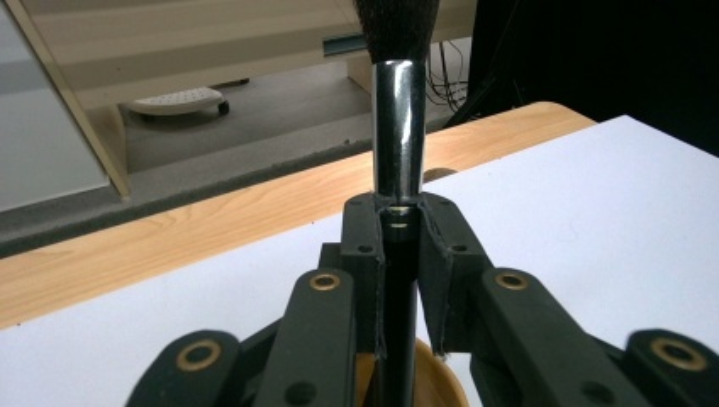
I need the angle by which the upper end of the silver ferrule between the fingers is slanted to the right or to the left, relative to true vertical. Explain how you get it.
Ends: upper (401, 60); lower (395, 202)
Axis, lower to upper (right, down, forward): (0.01, -0.96, -0.27)
Up: (-0.01, -0.75, -0.66)
Result: To the left by 2 degrees
